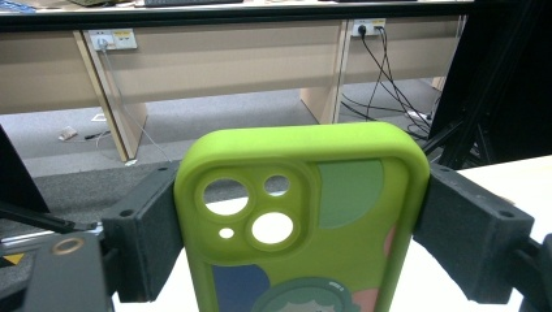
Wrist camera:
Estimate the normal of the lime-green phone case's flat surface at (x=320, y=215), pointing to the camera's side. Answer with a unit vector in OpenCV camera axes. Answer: [0.08, 0.39, -0.92]
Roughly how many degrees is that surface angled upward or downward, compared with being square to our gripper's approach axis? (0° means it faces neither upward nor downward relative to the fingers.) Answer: down by 5 deg
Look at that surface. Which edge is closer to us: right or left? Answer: left
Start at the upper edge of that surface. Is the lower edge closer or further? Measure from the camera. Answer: further
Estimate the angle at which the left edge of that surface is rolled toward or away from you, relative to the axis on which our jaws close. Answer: toward by 5 deg
